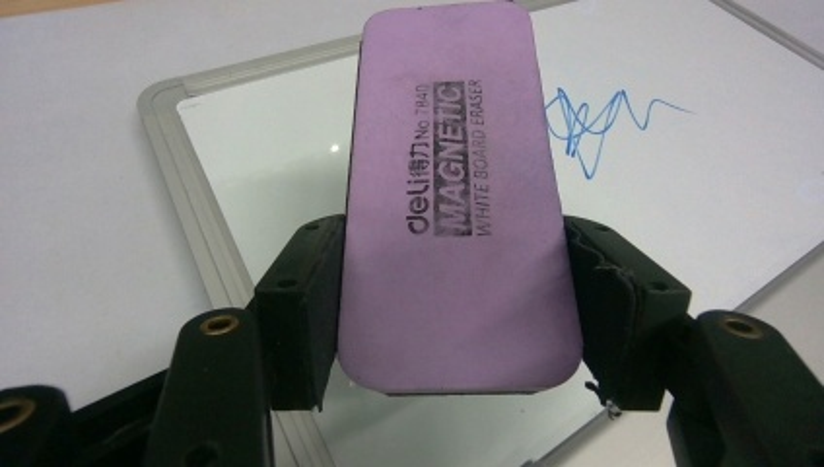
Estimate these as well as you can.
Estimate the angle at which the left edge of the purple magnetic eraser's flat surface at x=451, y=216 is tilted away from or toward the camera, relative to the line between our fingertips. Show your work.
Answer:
Normal (right, down, forward): [-0.05, -0.37, -0.93]
Line between the fingertips: [1.00, 0.00, 0.00]
Result: 3° away.
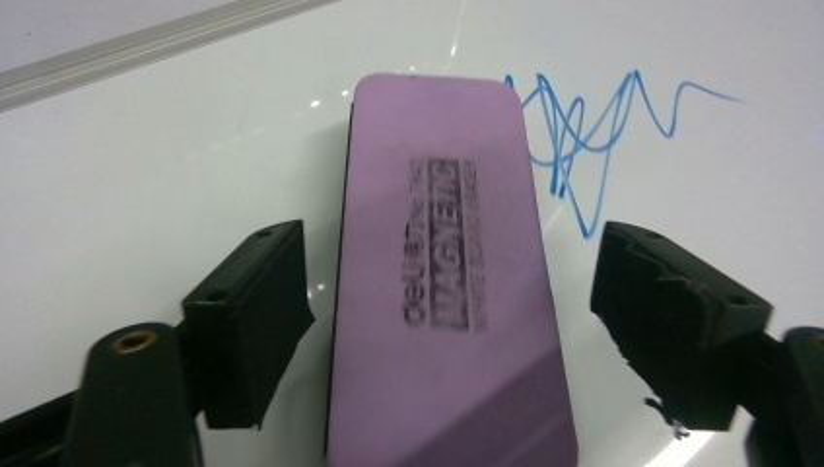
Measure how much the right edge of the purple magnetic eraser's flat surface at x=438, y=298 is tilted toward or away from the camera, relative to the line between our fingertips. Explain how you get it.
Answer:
Normal (right, down, forward): [0.10, -0.47, -0.88]
Line between the fingertips: [1.00, 0.00, 0.00]
Result: 5° away.
